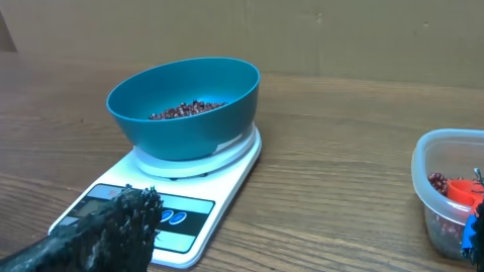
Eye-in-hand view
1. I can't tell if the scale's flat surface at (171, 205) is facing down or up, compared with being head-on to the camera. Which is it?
Up
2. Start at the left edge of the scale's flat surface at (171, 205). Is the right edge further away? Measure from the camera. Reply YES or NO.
NO
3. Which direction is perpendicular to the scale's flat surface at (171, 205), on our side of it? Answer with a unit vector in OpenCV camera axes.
[-0.17, -0.77, -0.61]
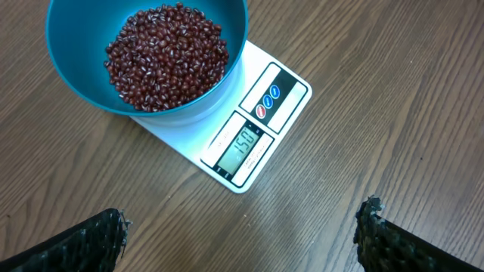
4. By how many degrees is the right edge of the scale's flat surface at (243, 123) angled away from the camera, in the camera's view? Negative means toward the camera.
7
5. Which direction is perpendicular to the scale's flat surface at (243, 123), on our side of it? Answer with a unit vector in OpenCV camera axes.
[0.11, -0.12, -0.99]
